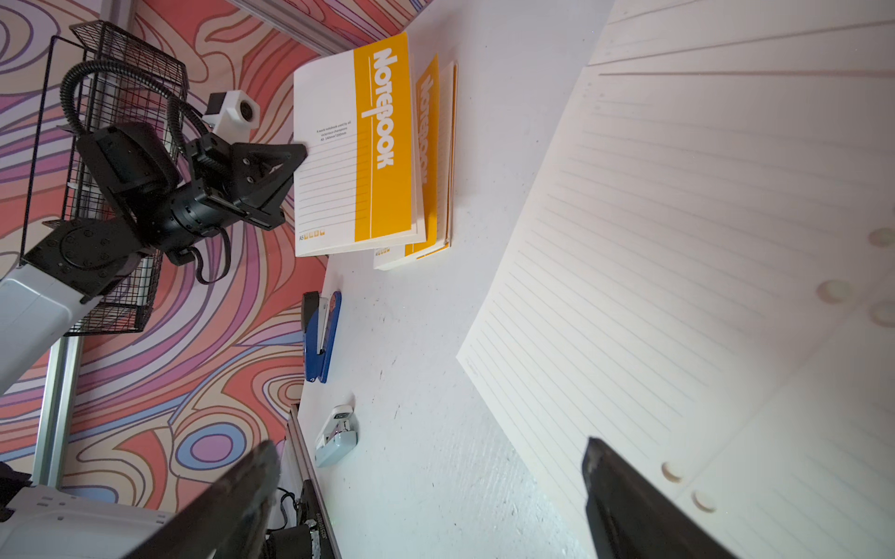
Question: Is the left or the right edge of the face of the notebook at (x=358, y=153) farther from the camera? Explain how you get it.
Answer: Normal (right, down, forward): x=-0.28, y=-0.12, z=-0.95
Result: left

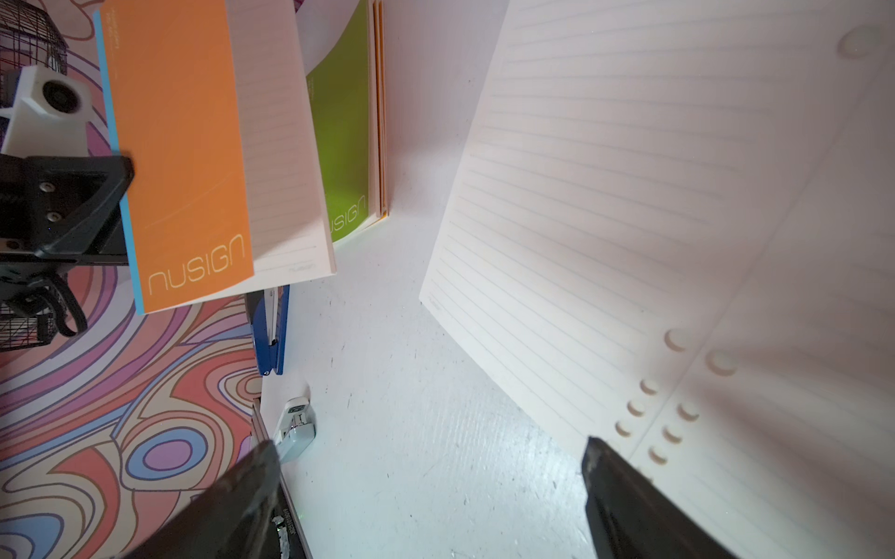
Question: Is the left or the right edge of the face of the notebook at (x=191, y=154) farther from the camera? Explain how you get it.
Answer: Normal (right, down, forward): x=-0.37, y=0.03, z=-0.93
Result: left

